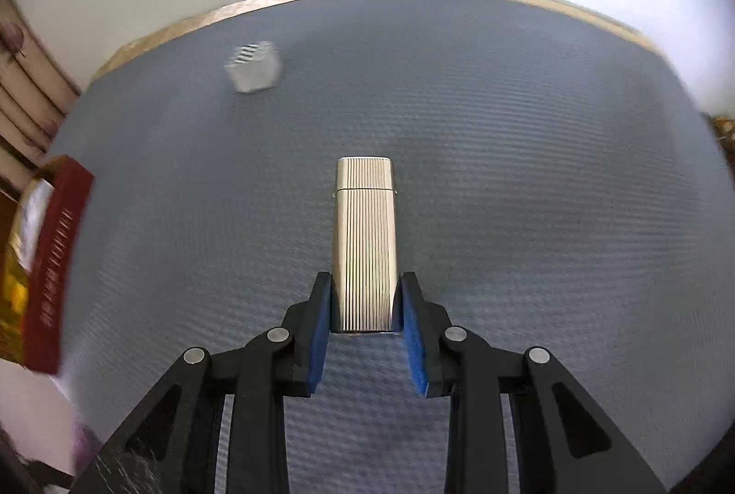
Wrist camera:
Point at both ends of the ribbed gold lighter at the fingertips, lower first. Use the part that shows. [367, 333] and [364, 156]
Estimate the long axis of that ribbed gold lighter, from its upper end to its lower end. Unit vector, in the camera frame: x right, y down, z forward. x=0.02, y=0.96, z=-0.28
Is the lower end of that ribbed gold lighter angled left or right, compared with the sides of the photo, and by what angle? right by 1 degree
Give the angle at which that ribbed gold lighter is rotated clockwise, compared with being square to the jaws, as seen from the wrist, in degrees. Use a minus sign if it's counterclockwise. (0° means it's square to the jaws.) -1
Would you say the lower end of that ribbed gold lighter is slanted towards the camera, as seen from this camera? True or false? true
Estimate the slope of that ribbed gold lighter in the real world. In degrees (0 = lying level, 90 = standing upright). 1 degree
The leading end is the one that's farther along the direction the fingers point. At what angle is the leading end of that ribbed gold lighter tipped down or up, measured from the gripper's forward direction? up by 51 degrees
